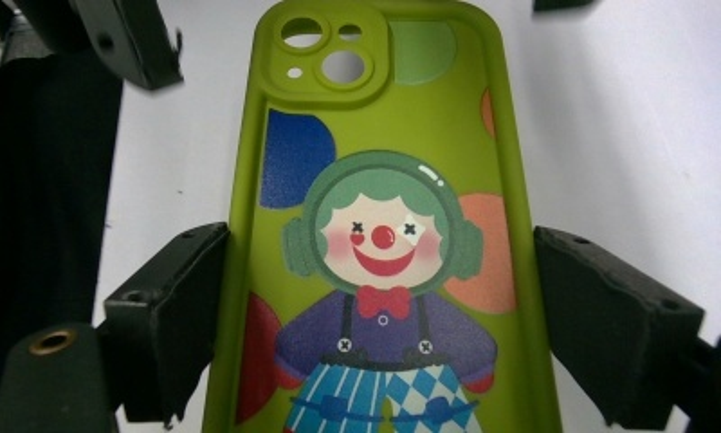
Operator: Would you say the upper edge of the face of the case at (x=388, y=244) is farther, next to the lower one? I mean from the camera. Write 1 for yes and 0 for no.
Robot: 1
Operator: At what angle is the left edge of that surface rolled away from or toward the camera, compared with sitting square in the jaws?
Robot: 0 degrees
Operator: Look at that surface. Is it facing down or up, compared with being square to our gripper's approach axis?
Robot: up
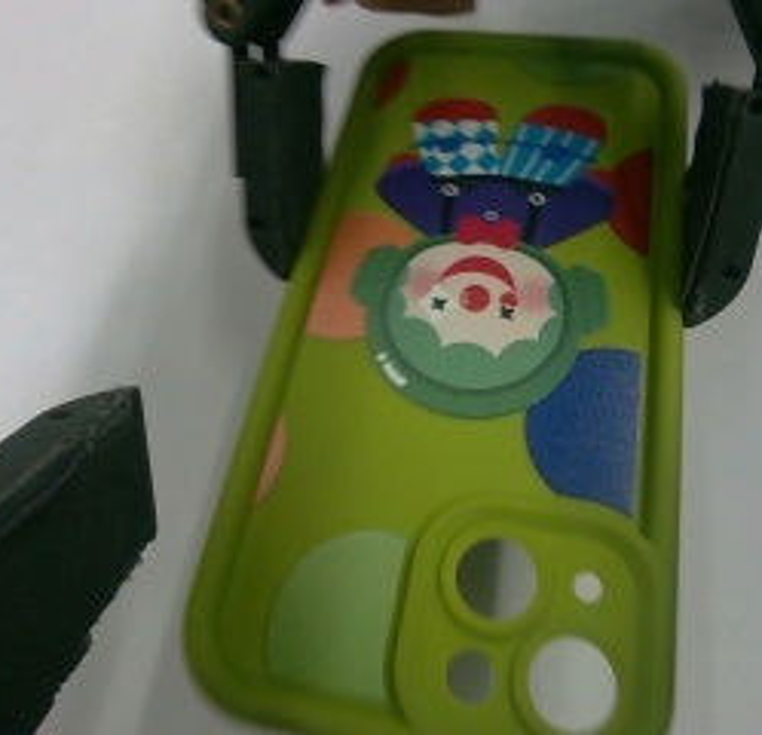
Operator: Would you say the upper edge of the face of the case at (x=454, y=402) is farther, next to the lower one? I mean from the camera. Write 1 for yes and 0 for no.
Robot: 1
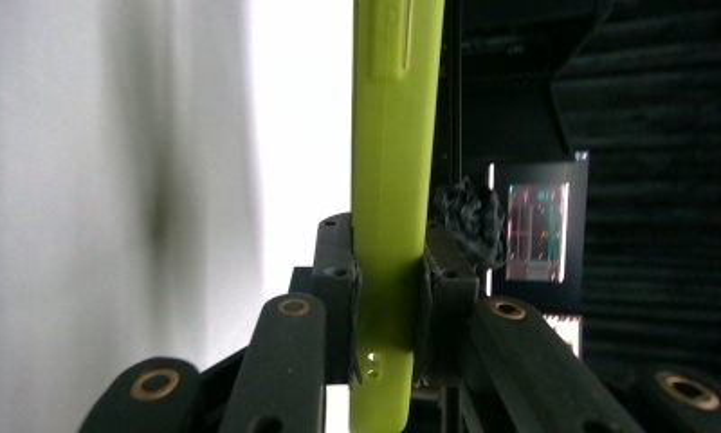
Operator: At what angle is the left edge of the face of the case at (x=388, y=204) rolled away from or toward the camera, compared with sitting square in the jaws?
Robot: 2 degrees away
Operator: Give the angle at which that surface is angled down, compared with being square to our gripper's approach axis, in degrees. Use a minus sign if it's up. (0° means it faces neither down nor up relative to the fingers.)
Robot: -2
